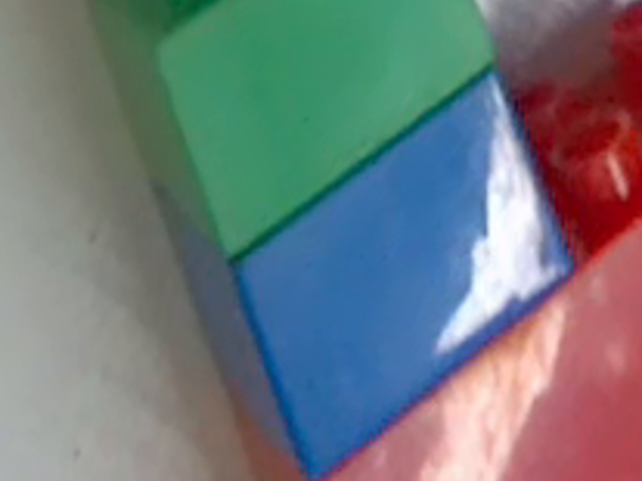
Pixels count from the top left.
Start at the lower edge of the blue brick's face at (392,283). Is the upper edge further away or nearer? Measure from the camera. Nearer.
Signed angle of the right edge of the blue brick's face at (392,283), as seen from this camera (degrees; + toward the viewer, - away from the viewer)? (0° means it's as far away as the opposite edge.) -20
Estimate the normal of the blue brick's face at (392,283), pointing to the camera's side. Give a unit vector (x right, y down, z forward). x=0.29, y=0.28, z=-0.91
